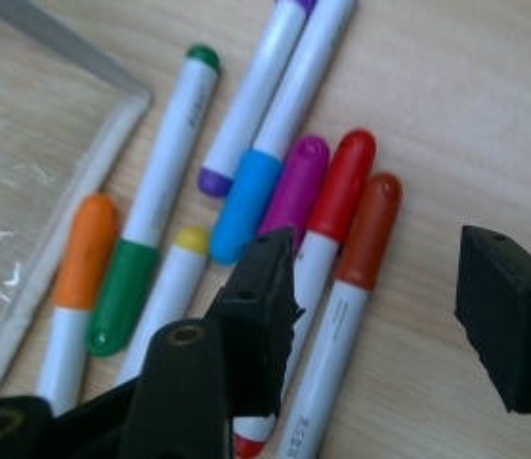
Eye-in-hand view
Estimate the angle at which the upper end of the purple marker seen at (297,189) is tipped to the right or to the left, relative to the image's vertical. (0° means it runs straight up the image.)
right by 22°
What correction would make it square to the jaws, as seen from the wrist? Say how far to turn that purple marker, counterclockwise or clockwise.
turn it CCW by 23°
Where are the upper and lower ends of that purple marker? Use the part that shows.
(318,137) and (275,241)
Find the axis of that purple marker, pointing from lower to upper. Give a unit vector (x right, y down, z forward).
[0.38, -0.92, 0.03]
